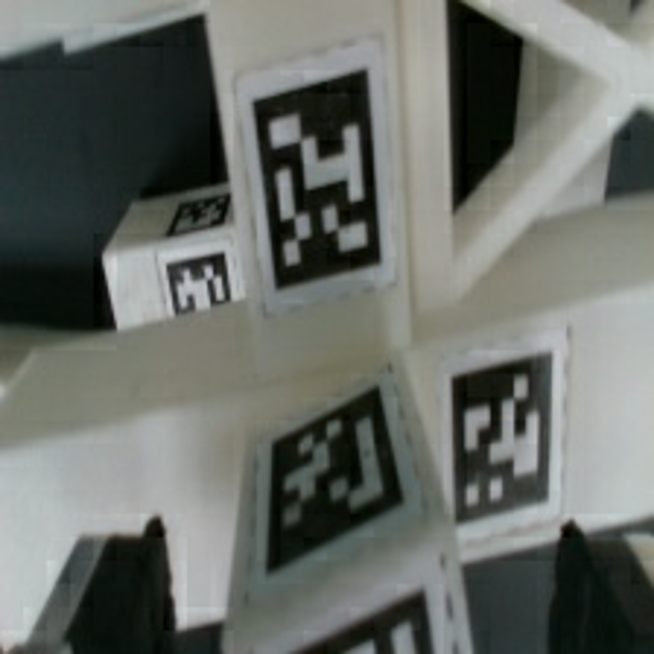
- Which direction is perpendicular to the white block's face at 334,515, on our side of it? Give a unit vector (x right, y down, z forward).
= [-0.29, -0.88, -0.37]
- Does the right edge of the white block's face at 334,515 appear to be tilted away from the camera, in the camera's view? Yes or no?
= No
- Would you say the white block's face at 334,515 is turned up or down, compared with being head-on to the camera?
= Up
